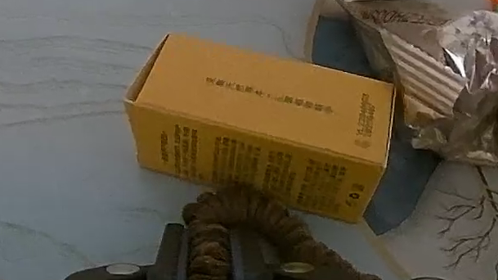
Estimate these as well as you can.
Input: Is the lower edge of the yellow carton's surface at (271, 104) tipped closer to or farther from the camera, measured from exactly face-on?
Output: closer to the camera
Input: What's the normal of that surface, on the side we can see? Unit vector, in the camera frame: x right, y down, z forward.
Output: [0.08, -0.56, -0.82]
